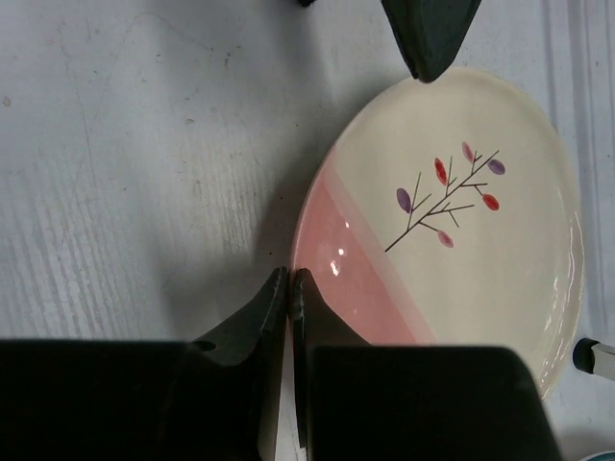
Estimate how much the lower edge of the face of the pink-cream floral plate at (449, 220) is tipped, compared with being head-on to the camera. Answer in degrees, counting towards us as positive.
-1
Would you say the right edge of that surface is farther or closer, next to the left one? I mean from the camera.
farther
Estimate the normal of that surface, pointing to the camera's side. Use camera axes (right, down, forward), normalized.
[0.39, 0.04, -0.92]
